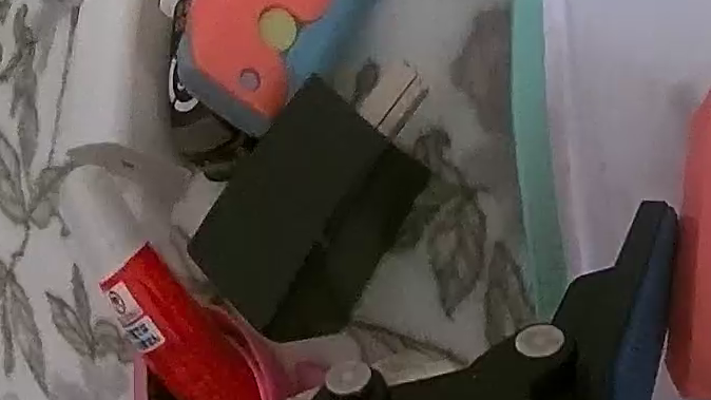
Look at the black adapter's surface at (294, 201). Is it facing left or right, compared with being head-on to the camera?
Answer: left
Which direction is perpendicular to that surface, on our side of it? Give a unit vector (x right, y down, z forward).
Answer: x=-0.34, y=-0.17, z=-0.93
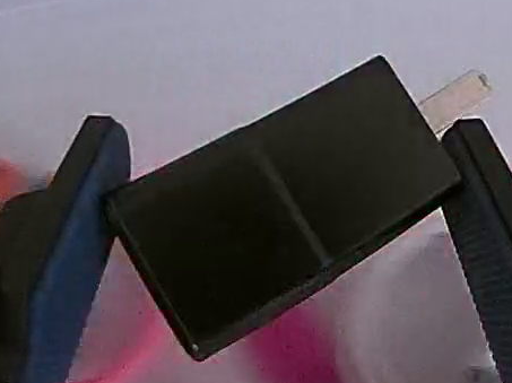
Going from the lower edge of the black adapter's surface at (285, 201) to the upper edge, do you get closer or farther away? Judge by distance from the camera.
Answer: farther away
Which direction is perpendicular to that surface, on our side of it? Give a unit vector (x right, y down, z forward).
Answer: x=0.02, y=-0.30, z=-0.95
